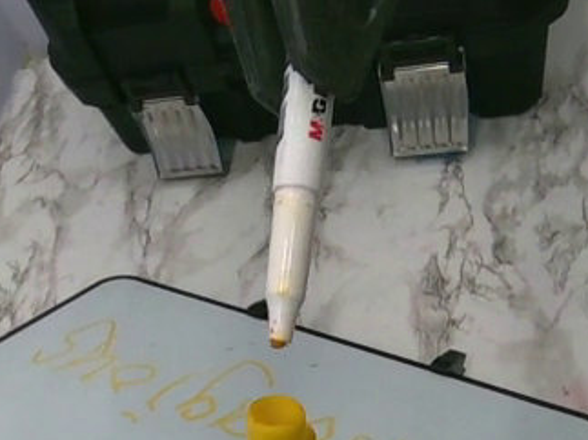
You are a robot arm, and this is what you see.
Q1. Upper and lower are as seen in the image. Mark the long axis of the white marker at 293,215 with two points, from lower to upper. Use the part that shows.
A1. 279,346 and 310,70

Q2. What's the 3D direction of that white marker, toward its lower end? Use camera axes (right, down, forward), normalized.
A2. x=-0.11, y=0.97, z=-0.23

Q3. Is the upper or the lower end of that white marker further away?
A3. The upper end

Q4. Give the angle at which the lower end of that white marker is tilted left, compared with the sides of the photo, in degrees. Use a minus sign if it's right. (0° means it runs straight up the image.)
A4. 7

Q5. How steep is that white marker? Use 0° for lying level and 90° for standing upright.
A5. 25 degrees

